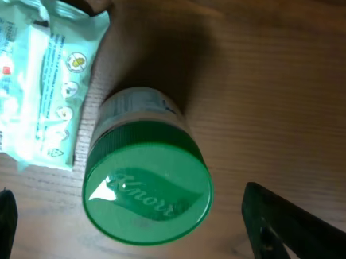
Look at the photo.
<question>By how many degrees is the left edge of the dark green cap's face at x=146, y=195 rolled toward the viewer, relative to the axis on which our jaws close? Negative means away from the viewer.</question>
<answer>1</answer>
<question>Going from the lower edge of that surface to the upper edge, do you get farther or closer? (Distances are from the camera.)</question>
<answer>Closer</answer>
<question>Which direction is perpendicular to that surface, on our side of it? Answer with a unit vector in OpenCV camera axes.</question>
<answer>(0.17, 0.44, -0.88)</answer>
